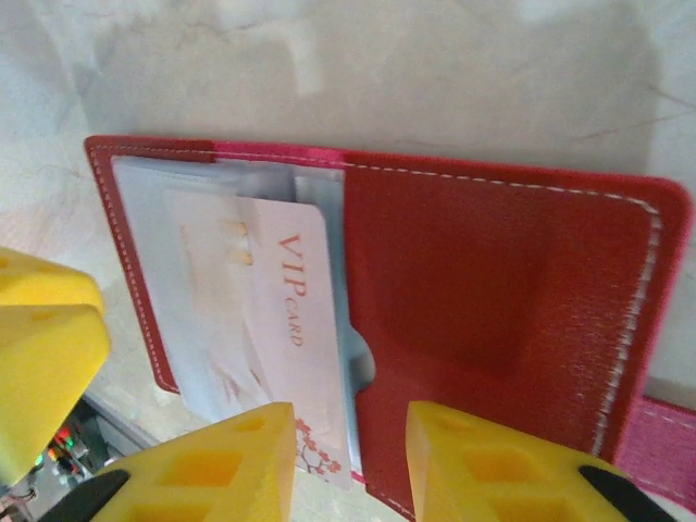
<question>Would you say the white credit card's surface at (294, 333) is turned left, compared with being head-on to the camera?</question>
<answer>yes</answer>
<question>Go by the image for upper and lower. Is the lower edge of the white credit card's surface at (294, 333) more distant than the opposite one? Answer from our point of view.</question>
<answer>yes</answer>
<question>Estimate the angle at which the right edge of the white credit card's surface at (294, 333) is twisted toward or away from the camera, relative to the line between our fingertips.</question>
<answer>31 degrees toward the camera</answer>
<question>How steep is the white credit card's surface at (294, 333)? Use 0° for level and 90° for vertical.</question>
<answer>3 degrees</answer>
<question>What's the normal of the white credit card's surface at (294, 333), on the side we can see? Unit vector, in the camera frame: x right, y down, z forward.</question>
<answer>(-0.51, 0.37, -0.78)</answer>
